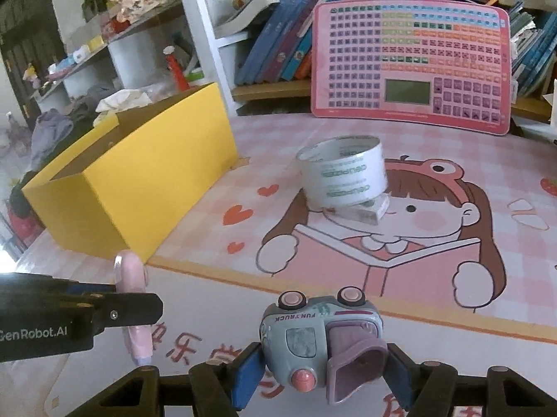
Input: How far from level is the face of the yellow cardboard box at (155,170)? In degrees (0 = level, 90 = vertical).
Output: 90°
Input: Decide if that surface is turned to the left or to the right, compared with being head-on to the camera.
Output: to the right
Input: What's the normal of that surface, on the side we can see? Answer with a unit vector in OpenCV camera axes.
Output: x=0.88, y=0.07, z=-0.46
